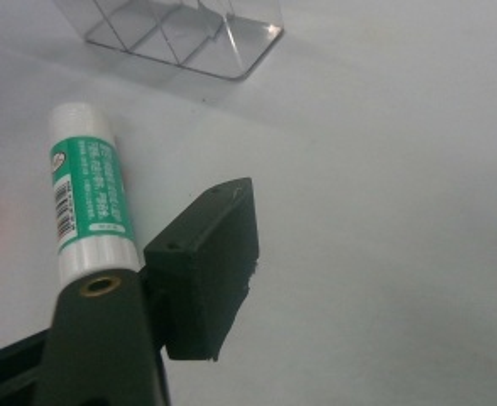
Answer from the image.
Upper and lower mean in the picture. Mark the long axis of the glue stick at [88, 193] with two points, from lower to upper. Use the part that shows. [100, 280] and [76, 103]
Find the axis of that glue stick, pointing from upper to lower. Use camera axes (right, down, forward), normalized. [0.30, 0.75, -0.59]
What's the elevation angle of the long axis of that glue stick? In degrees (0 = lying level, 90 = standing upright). 0°
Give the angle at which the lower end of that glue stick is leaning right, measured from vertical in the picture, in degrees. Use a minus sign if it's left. 8
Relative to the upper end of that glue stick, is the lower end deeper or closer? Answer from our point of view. Closer
